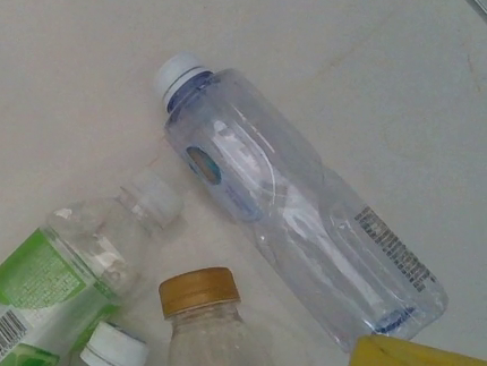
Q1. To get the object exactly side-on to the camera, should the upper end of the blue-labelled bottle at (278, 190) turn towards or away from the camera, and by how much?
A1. turn it 9 deg towards the camera

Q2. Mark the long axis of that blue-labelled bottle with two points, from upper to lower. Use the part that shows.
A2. (165, 64) and (409, 338)

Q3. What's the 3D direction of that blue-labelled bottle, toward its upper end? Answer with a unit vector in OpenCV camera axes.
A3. (-0.63, -0.75, 0.19)

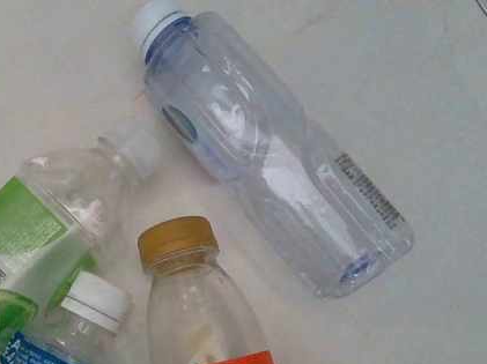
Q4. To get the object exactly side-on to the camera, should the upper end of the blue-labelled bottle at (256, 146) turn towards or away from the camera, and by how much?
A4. turn it 13 deg towards the camera

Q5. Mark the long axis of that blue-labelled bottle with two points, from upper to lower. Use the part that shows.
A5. (140, 11) and (369, 279)

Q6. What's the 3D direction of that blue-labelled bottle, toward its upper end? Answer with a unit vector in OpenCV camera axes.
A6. (-0.63, -0.76, 0.17)

